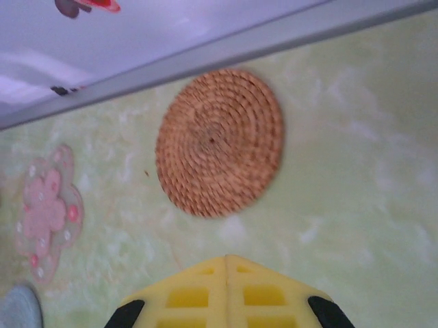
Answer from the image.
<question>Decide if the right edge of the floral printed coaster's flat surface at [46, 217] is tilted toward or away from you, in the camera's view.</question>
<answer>Toward.</answer>
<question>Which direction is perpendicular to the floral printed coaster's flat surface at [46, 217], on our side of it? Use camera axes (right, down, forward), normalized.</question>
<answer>[-0.55, -0.15, -0.82]</answer>
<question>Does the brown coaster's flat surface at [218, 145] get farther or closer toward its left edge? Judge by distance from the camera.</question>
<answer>Farther.</answer>
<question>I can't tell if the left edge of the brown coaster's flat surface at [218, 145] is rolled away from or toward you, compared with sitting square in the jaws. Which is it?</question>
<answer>Away.</answer>
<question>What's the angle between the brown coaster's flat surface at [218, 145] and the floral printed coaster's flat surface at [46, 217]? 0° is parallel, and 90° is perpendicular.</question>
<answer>0 degrees.</answer>
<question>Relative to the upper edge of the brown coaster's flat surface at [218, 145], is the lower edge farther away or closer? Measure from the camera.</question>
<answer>Closer.</answer>
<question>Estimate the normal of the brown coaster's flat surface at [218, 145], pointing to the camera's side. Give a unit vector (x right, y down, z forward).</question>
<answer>[-0.55, -0.14, -0.82]</answer>
